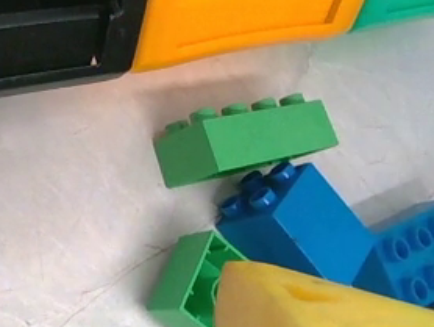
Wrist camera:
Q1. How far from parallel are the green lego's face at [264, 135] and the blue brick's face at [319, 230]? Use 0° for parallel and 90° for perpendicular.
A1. 1°

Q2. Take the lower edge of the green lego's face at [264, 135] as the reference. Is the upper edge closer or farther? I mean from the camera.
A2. Farther

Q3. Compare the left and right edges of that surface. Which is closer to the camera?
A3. Left

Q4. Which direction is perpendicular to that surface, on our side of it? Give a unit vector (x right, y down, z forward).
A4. (0.63, -0.22, -0.74)

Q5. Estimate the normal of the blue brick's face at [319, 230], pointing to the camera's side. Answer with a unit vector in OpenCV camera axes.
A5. (0.62, -0.24, -0.74)

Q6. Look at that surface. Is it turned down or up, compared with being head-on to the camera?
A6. Up

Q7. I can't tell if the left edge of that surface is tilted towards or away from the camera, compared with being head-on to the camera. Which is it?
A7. Towards

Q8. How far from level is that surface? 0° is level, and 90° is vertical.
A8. 1°

